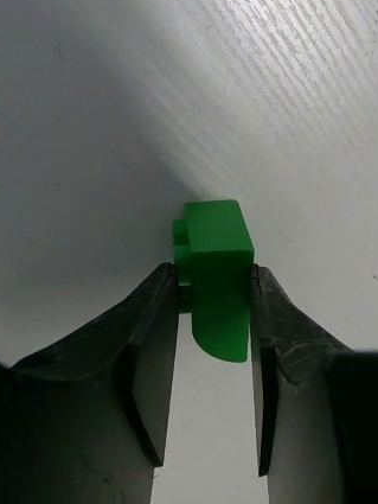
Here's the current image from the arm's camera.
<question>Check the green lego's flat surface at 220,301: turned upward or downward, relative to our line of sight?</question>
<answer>down</answer>
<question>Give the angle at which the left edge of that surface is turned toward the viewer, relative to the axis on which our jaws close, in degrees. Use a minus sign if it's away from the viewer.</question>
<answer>6</answer>
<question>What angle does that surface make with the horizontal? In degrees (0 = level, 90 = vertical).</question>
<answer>5°</answer>
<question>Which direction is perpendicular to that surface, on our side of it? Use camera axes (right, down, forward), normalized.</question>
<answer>x=0.03, y=0.57, z=-0.82</answer>
